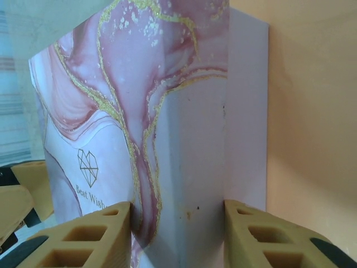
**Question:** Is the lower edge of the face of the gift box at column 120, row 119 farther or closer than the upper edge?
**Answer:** Farther.

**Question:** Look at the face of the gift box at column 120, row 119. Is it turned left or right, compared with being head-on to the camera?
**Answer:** Left.

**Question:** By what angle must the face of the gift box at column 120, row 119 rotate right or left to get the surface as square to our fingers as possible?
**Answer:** Turn it right by 43°.

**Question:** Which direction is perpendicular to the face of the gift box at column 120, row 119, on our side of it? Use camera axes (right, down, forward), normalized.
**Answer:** (-0.69, 0.19, -0.70)

